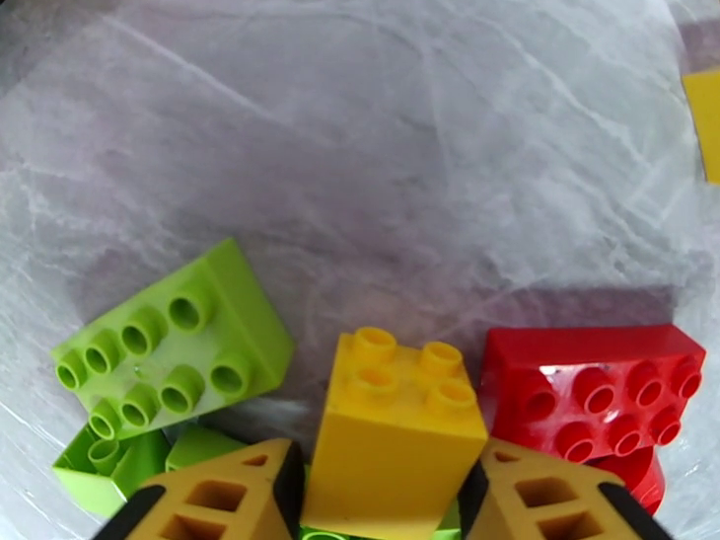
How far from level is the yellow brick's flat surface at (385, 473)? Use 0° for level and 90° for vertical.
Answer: 0 degrees.
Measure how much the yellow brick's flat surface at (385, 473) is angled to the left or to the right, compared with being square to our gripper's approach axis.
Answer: 0 degrees.
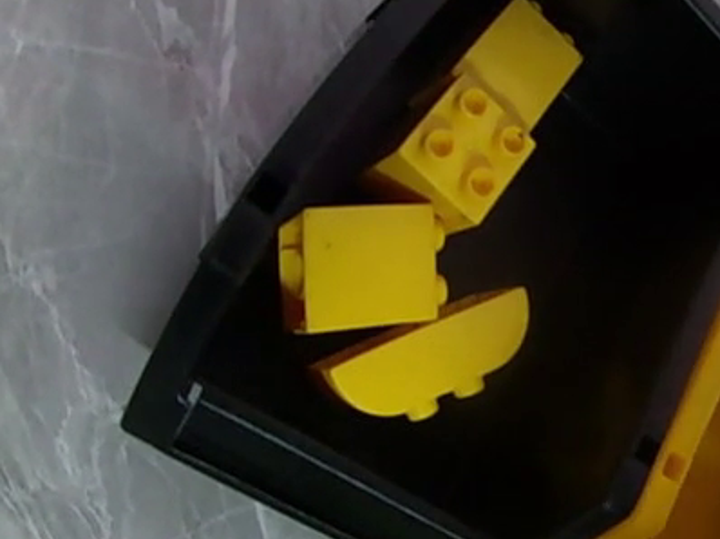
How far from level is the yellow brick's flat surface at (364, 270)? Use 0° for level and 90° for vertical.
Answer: 1 degree.
